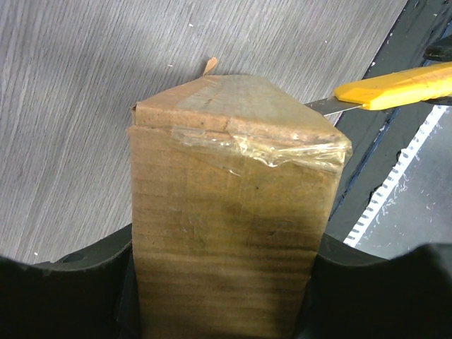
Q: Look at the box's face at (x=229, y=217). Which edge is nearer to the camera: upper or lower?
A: upper
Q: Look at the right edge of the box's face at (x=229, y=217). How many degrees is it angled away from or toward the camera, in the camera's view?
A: away by 2°
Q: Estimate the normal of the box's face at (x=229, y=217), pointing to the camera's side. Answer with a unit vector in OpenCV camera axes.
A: (0.02, 0.33, -0.94)
